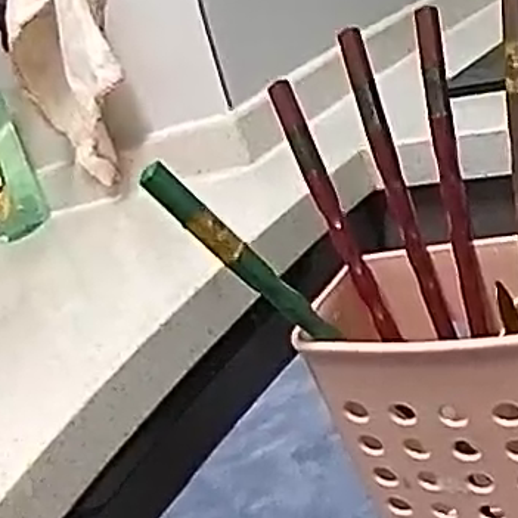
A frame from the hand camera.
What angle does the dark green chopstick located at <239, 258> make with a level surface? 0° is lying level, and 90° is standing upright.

66 degrees

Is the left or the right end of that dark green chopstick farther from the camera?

the right end

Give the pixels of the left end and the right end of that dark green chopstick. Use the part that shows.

<144, 169> and <338, 346>

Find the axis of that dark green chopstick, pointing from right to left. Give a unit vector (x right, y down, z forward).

(-0.69, -0.61, -0.39)

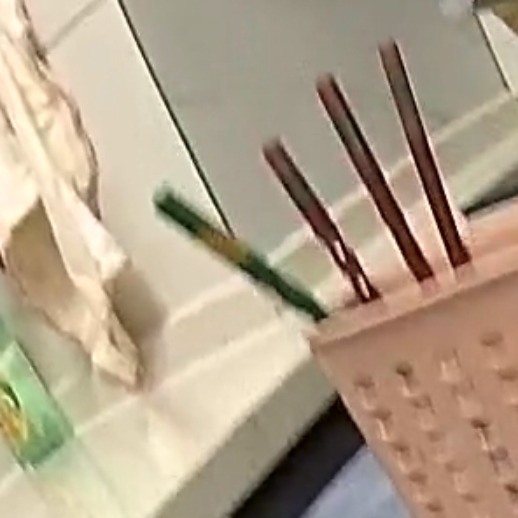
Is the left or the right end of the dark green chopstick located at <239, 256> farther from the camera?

the right end

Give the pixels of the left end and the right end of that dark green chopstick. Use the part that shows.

<154, 194> and <325, 318>

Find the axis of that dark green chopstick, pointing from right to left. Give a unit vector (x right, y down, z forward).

(-0.80, -0.58, -0.16)

